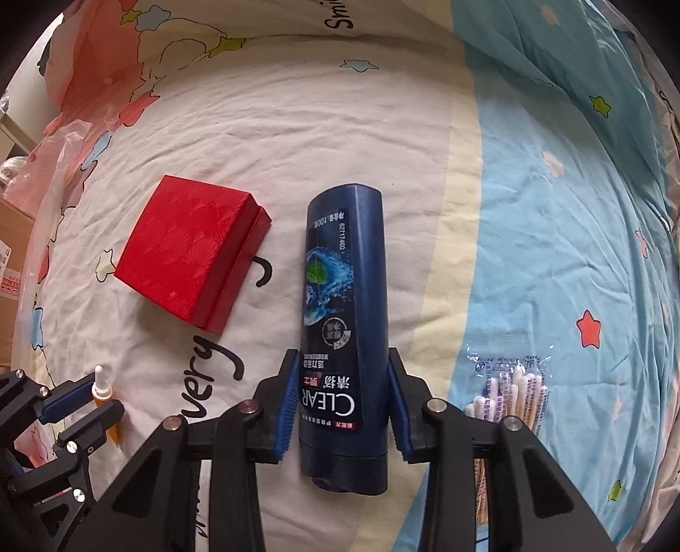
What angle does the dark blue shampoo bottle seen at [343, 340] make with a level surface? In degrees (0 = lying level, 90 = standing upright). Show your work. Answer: Ends: upper [344, 184]; lower [341, 495]
Axis, lower to upper (right, down, forward): x=0.01, y=-0.96, z=0.27
Up: x=-0.03, y=-0.27, z=-0.96
Result: 0°
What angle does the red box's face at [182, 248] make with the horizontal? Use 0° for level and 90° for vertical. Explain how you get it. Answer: Normal (right, down, forward): x=-0.02, y=-0.26, z=-0.97
Up: x=-0.03, y=-0.27, z=-0.96
Result: 1°
